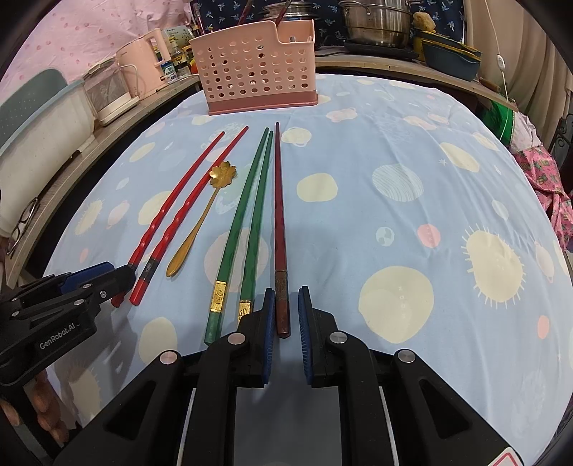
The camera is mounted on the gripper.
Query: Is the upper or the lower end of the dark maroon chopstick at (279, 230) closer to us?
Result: lower
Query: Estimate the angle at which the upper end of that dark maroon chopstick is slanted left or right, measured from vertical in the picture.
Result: left by 2°
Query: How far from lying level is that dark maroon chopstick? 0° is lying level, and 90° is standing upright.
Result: 1°
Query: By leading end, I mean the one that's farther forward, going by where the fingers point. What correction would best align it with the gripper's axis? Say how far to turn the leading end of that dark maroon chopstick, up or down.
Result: turn it down by 39°
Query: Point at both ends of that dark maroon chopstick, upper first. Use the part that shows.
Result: (277, 122) and (283, 338)
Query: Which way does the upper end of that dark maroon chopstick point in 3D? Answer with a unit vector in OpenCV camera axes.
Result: x=-0.04, y=-0.79, z=0.62
